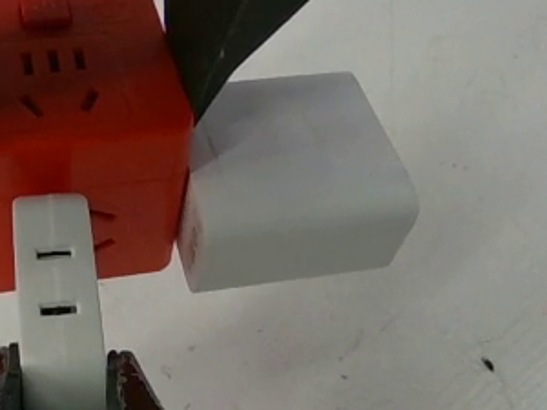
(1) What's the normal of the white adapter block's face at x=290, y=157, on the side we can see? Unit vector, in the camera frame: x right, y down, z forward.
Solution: [0.22, -0.58, -0.79]
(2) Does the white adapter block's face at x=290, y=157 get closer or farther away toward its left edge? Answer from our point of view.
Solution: Closer
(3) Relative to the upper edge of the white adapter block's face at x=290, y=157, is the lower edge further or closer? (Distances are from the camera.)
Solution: Closer
